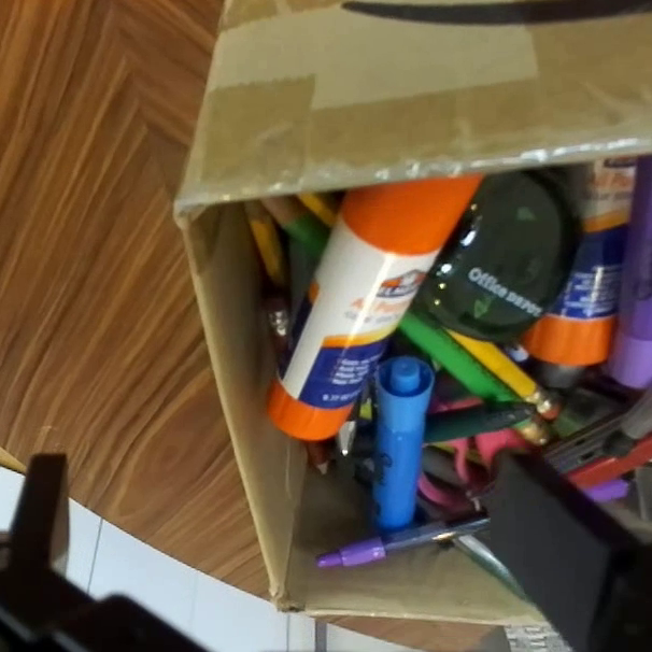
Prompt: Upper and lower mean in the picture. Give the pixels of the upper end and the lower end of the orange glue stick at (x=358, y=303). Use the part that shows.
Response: (x=423, y=155) and (x=298, y=440)

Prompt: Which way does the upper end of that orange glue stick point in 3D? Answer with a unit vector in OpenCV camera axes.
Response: x=0.29, y=-0.73, z=-0.62

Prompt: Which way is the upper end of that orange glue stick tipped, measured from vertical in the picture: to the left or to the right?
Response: right

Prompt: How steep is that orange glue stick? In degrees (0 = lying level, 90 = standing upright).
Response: 8 degrees

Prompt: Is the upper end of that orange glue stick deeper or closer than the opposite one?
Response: closer

